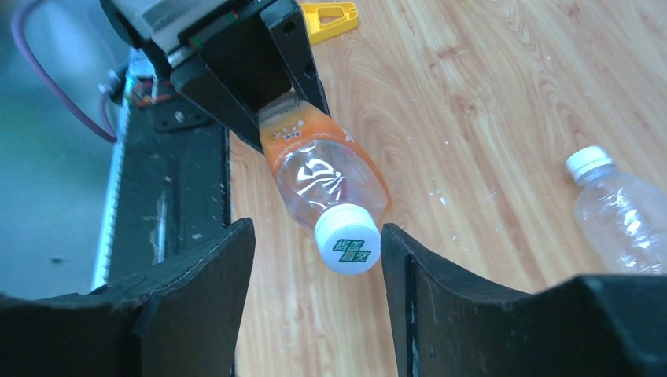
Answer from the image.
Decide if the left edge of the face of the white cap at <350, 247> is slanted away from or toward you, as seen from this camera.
toward

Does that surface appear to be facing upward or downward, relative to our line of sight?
down

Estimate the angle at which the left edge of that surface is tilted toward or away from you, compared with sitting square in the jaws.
9 degrees toward

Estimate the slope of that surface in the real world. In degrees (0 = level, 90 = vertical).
48 degrees

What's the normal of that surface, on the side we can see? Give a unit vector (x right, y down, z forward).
x=0.16, y=0.33, z=-0.93

